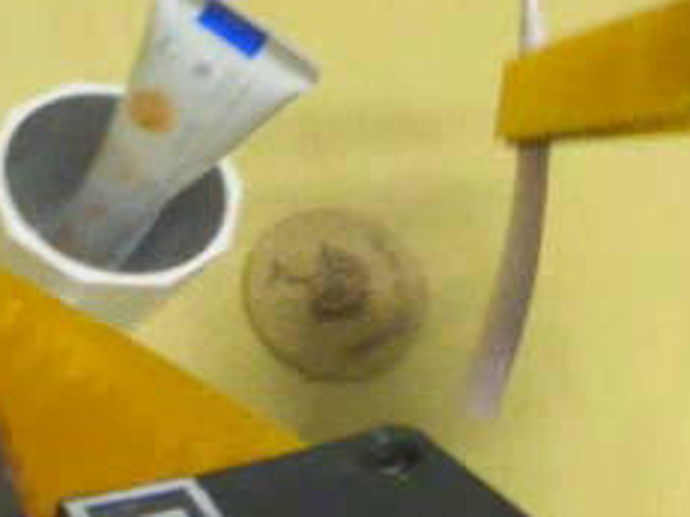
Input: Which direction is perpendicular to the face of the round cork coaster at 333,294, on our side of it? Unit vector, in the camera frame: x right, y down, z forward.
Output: (0.49, -0.45, -0.75)
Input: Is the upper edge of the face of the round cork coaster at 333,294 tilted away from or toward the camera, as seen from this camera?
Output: Away from the camera
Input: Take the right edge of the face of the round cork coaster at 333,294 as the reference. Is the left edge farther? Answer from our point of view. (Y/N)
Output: N
